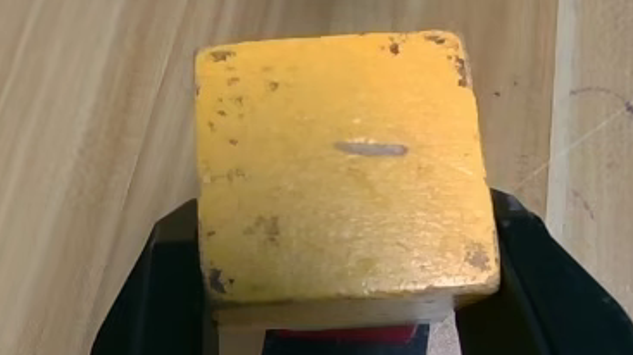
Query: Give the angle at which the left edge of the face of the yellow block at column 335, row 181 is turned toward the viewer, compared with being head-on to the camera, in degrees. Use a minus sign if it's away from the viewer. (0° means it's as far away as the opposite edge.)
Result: 4
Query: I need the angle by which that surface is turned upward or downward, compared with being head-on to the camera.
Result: 17 degrees upward.
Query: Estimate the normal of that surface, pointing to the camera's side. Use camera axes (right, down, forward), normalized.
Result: [0.03, -0.29, -0.96]
